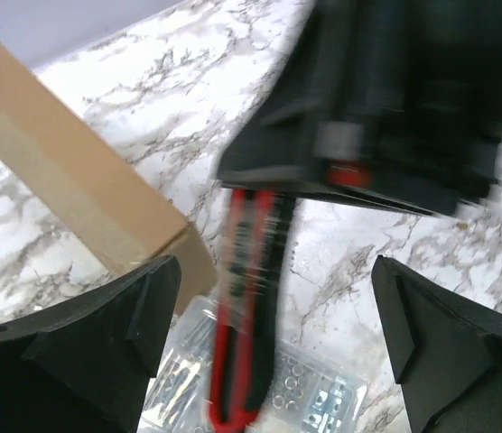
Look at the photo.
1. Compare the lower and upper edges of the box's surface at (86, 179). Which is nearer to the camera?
the lower edge
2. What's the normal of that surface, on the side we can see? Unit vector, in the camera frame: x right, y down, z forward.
(0.01, -0.40, -0.92)
